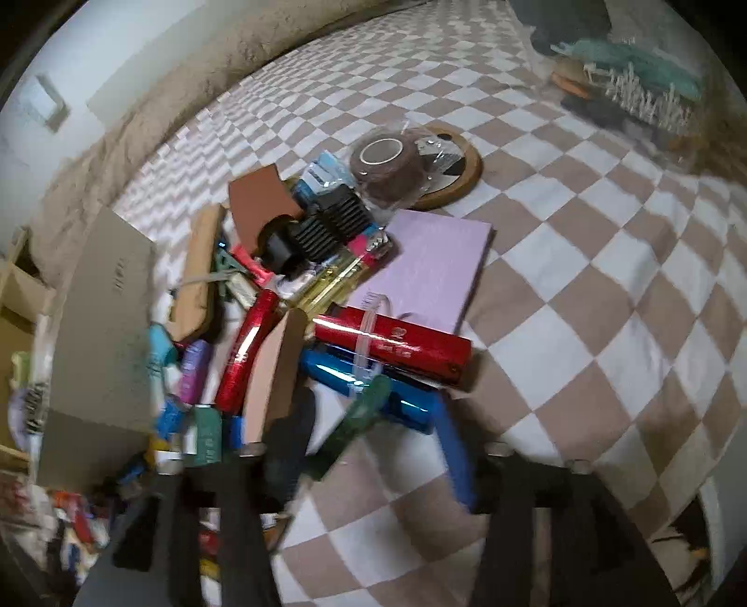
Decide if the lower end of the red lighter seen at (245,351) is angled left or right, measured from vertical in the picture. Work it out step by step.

Ends: lower (224,413); upper (271,290)
Result: left

